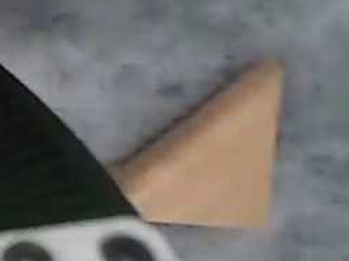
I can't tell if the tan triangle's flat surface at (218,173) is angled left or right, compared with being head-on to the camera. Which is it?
right
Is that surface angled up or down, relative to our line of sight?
down
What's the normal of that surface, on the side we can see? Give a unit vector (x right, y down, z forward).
[0.29, 0.59, -0.76]
